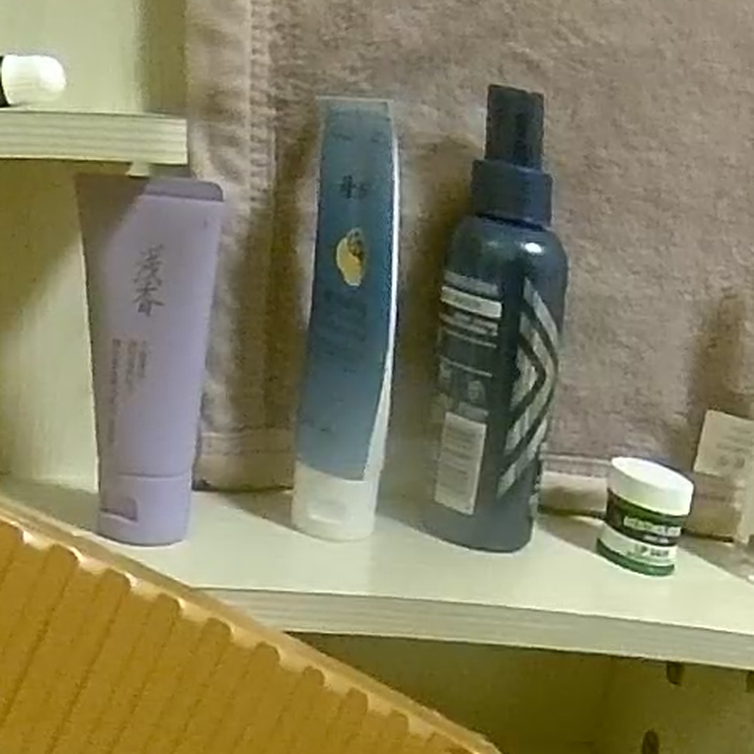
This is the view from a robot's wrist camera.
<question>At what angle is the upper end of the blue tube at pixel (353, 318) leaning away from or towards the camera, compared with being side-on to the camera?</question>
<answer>Towards the camera by 2°</answer>
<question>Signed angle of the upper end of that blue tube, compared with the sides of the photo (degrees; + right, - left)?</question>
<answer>4</answer>
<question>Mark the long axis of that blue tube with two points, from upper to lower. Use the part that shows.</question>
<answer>(363, 98) and (331, 539)</answer>
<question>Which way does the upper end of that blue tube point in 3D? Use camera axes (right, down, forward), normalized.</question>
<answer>[0.13, -0.99, -0.08]</answer>
